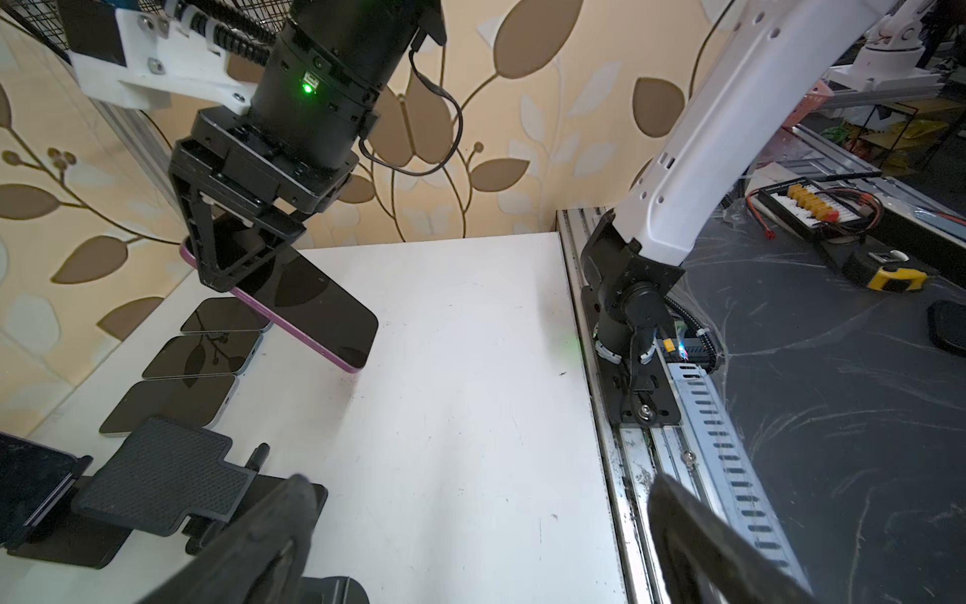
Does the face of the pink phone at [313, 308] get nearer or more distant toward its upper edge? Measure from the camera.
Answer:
More distant
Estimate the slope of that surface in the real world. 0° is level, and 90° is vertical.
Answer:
48°
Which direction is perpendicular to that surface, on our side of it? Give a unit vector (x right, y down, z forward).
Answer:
x=0.65, y=-0.60, z=-0.46
